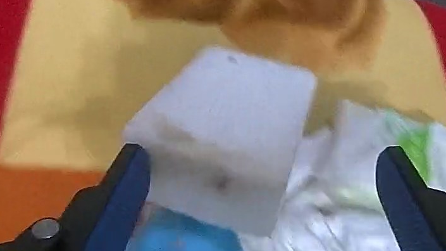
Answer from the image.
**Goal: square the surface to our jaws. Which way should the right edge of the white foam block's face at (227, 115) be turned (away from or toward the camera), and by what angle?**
Turn it toward the camera by 10 degrees

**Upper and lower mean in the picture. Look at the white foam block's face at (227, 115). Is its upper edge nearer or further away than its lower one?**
Further away

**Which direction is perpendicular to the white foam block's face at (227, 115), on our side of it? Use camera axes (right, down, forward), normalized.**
x=0.13, y=-0.75, z=-0.64

